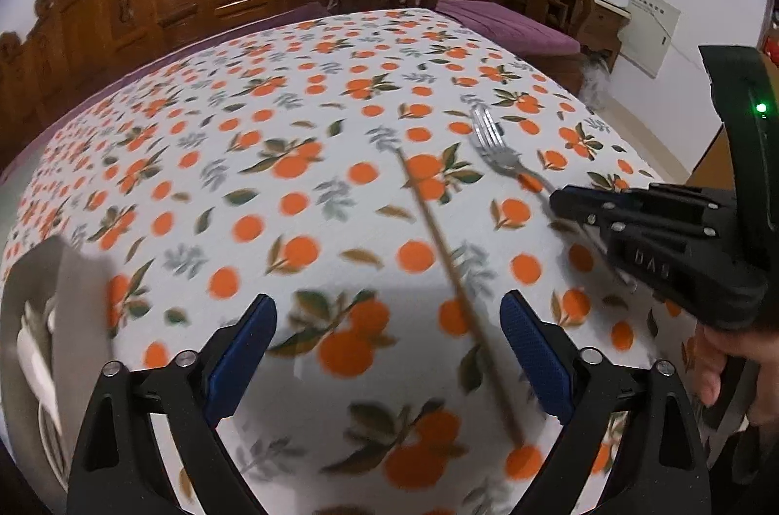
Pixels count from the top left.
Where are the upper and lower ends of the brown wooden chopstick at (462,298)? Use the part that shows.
(397,149) and (519,447)
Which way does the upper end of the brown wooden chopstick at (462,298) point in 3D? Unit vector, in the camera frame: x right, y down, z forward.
[-0.27, -0.84, 0.46]
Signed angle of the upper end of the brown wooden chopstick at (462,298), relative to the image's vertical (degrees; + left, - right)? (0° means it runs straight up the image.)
22
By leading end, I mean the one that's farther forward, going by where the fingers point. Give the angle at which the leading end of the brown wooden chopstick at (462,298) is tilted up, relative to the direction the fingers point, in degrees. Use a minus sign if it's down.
37
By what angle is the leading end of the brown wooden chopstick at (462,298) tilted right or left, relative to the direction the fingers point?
Left by 19°
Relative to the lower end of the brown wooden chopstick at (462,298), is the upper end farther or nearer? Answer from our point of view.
Farther
